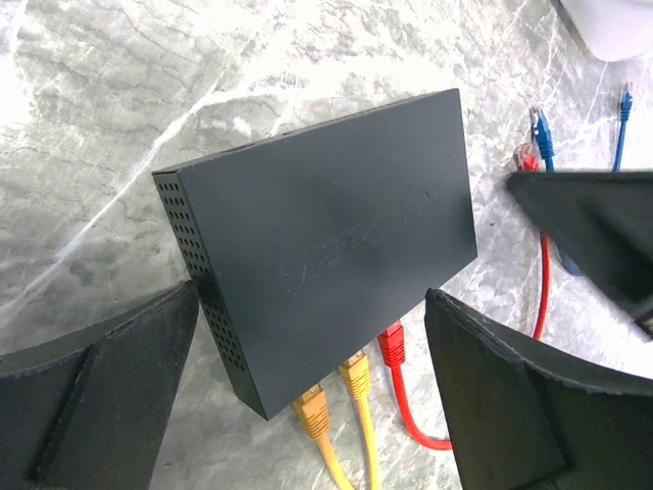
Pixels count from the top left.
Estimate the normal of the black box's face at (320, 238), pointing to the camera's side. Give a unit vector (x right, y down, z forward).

[0.64, 0.10, -0.76]

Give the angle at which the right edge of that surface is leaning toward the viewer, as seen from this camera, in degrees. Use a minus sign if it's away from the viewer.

-39

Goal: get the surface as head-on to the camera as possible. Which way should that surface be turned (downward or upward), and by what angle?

Turn it up by 7°

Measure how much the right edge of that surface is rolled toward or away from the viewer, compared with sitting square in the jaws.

Away by 40°

